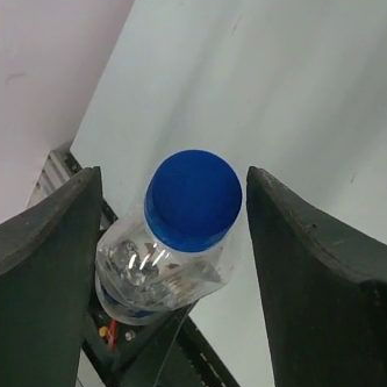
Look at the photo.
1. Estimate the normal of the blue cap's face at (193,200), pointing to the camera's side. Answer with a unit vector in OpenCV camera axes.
(0.04, -0.21, -0.98)
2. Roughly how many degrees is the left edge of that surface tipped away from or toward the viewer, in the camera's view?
toward by 2 deg
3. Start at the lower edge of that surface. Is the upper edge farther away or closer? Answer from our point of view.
farther away
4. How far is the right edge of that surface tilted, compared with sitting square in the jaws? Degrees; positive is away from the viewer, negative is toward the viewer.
1
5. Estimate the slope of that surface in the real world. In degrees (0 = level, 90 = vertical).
48 deg
